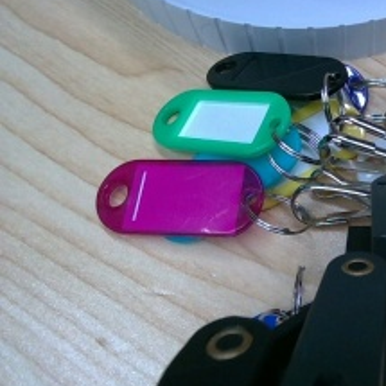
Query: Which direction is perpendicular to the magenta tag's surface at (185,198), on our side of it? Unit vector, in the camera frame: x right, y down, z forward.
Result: x=-0.45, y=-0.30, z=-0.84
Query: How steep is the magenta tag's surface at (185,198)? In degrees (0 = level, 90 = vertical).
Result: 9°
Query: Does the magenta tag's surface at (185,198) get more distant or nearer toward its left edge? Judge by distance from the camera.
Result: more distant
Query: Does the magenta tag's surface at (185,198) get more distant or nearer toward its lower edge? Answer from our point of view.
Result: nearer
